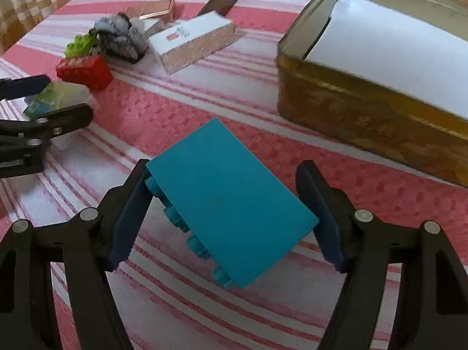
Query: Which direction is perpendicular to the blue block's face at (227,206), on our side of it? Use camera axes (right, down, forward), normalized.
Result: [-0.01, -0.37, -0.93]
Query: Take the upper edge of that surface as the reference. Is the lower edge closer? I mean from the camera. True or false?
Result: True
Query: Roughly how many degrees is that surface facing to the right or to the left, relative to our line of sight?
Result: 2° to the left
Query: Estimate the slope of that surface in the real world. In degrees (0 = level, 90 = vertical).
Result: 9°
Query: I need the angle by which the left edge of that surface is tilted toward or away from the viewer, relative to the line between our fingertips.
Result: 3° away from the viewer
